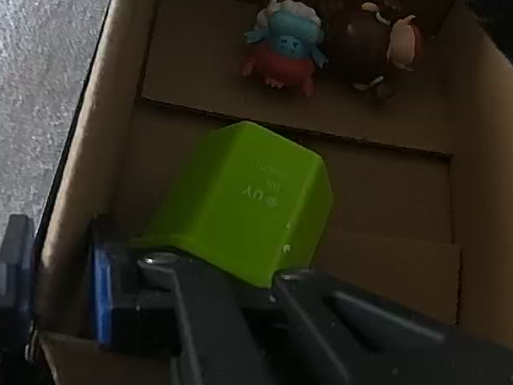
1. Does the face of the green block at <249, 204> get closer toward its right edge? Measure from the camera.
no
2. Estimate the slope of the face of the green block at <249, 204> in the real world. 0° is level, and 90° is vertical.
3 degrees
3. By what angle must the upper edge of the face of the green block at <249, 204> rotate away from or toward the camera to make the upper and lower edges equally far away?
turn it toward the camera by 25 degrees
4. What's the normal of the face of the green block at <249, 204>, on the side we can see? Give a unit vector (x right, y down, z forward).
[0.22, -0.42, -0.88]
